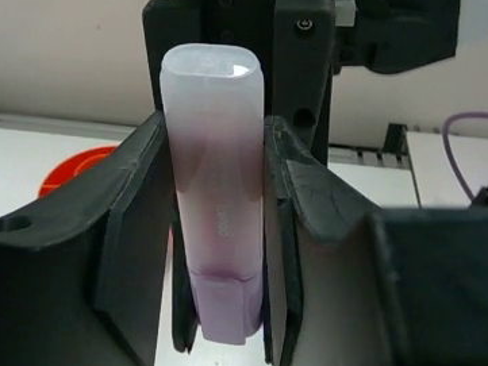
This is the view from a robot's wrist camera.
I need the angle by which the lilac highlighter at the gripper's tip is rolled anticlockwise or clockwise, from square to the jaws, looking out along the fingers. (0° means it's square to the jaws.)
2° anticlockwise

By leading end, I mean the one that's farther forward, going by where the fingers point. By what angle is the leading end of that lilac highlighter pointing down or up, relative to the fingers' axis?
67° up

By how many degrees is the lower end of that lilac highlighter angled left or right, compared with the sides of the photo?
4° right

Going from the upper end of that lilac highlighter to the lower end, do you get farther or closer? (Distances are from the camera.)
farther

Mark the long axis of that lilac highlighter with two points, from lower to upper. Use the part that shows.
column 230, row 344 and column 209, row 43

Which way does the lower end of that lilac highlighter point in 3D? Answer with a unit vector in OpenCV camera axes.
x=0.03, y=0.77, z=0.64

